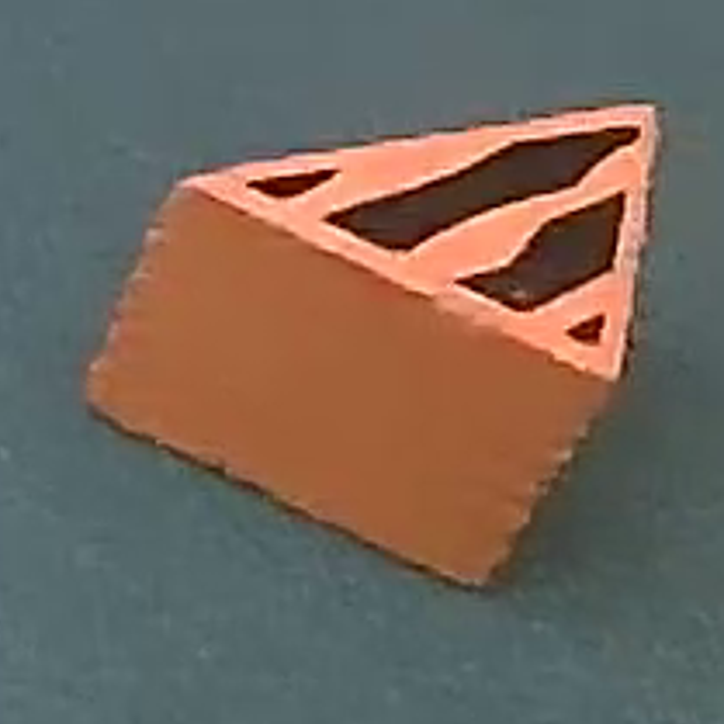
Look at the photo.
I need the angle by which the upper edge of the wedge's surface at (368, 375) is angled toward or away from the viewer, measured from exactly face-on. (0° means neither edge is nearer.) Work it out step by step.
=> Normal (right, down, forward): (-0.20, 0.63, -0.75)
Result: toward by 41 deg
